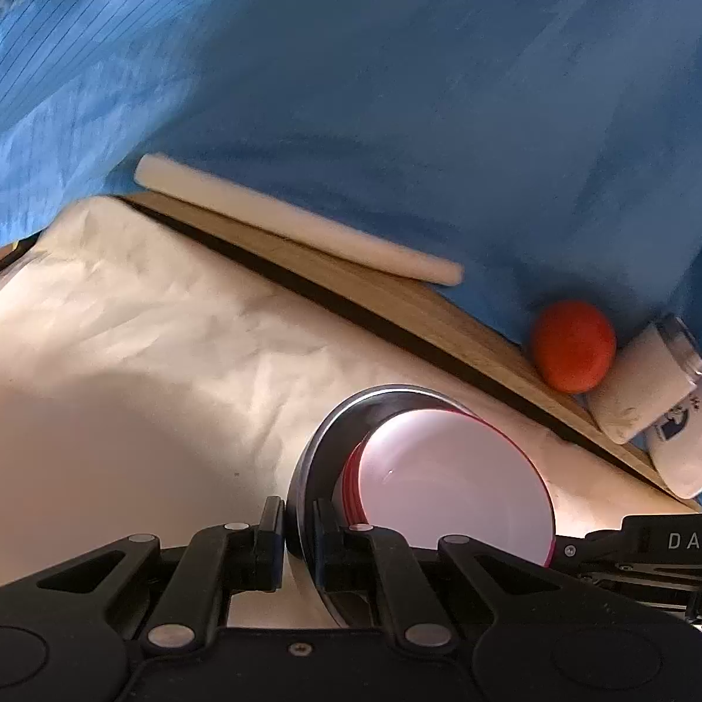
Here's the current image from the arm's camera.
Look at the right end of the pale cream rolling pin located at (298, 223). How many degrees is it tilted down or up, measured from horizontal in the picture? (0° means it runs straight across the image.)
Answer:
20° down
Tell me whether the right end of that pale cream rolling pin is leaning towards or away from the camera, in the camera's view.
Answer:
away
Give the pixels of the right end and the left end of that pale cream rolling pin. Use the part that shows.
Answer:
(456, 290) and (135, 173)
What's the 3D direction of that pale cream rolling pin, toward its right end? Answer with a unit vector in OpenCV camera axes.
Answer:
(0.88, 0.29, 0.37)
